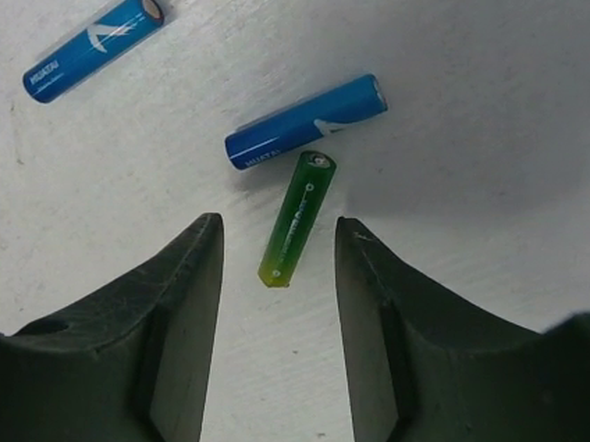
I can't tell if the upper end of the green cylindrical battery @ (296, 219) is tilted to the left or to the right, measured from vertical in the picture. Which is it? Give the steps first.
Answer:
Ends: upper (322, 154); lower (269, 286)
Result: right
